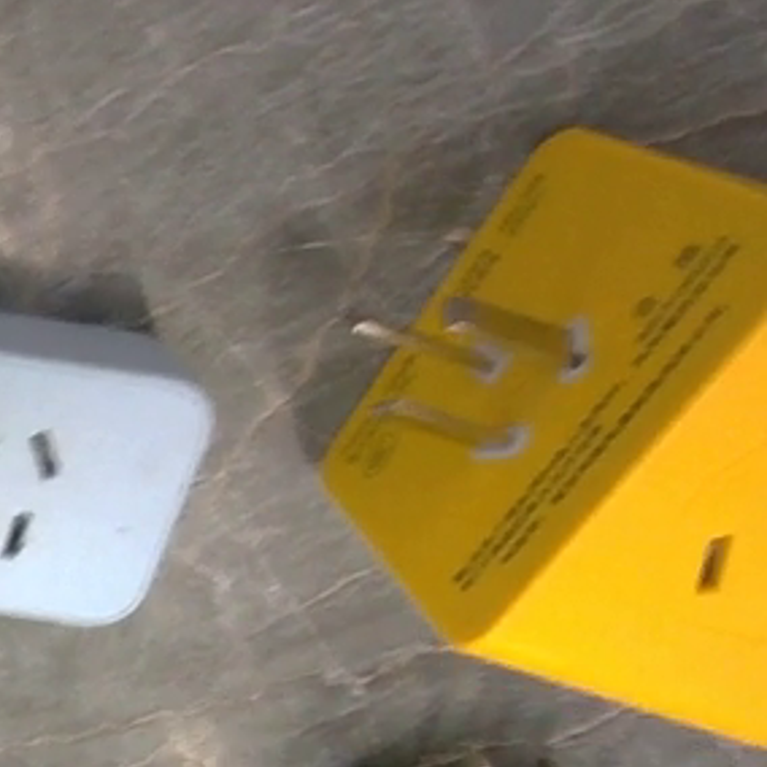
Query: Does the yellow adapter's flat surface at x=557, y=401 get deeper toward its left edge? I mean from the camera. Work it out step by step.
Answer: Normal (right, down, forward): (-0.79, -0.35, -0.50)
Result: yes
